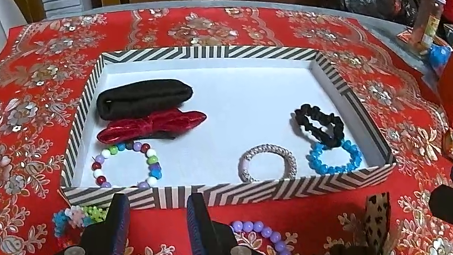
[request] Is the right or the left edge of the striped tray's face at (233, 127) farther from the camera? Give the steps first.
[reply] Normal (right, down, forward): (0.11, -0.71, -0.69)
Result: right
